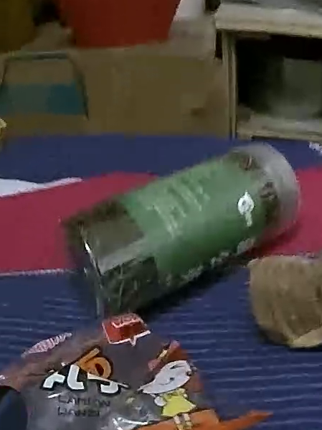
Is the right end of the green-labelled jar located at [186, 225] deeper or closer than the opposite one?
deeper
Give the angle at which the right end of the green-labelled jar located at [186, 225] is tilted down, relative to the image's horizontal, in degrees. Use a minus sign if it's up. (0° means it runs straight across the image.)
-27
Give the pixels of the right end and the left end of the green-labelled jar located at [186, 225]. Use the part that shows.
[294, 172] and [79, 280]
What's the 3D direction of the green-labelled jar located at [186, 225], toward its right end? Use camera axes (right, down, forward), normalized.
(0.81, -0.39, 0.44)
